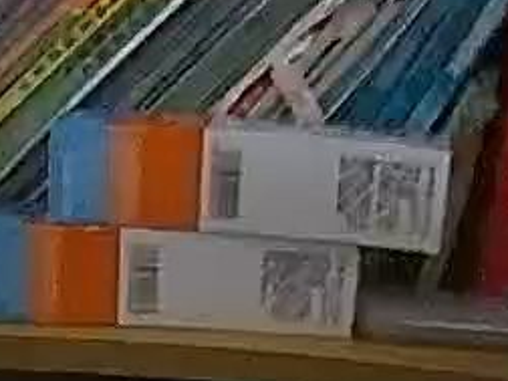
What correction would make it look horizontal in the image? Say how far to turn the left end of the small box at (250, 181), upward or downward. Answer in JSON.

{"turn": "down", "degrees": 4}

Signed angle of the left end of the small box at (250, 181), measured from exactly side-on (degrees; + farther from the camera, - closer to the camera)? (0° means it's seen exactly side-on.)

5

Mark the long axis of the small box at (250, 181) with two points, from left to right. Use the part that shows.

(49, 172) and (450, 199)

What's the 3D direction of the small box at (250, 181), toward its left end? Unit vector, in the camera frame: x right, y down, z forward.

(-0.99, -0.07, 0.07)

